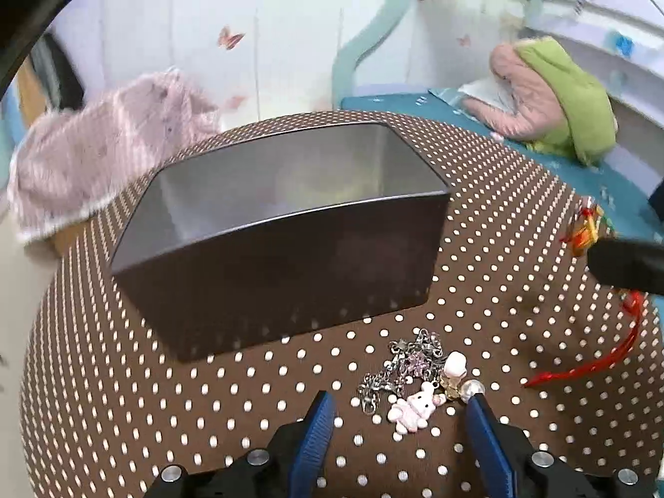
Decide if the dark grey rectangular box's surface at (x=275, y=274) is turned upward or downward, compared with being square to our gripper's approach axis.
down
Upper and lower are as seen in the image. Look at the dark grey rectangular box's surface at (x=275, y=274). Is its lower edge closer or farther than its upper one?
farther
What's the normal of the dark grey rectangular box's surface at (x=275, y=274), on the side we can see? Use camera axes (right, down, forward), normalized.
(0.20, 0.63, -0.75)
